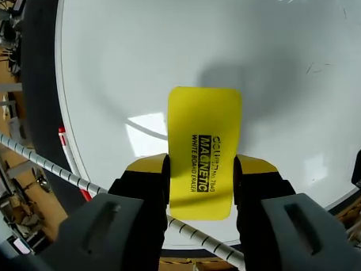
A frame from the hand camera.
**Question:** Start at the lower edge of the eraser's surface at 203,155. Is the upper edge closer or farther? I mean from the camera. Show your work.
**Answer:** Normal (right, down, forward): x=-0.16, y=0.22, z=-0.96
Result: Closer

